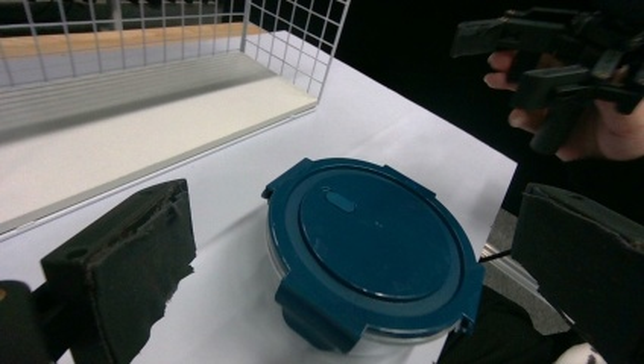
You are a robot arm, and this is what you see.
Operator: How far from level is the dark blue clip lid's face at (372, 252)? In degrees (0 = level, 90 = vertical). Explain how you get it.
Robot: Normal (right, down, forward): (0.27, -0.72, -0.64)
Up: (0.34, -0.69, -0.64)
Result: 4 deg
